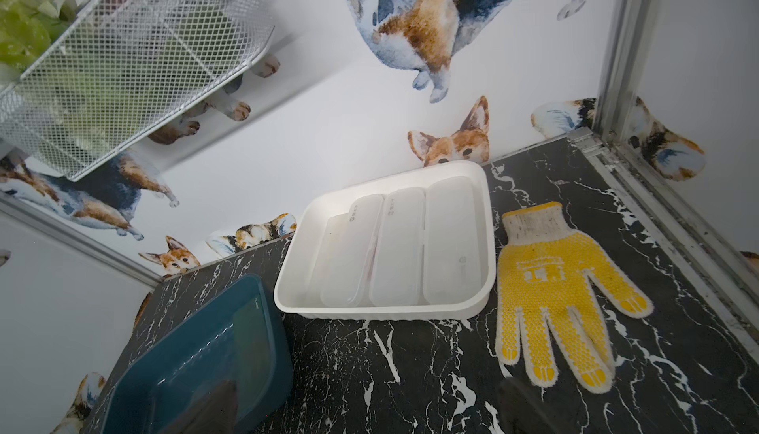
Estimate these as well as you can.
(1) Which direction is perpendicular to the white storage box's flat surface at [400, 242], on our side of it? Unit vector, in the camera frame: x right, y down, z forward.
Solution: x=-0.41, y=-0.61, z=-0.68
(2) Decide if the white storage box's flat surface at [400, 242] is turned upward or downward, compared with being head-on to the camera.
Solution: Upward
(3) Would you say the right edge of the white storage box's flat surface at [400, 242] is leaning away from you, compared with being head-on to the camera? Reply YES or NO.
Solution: NO
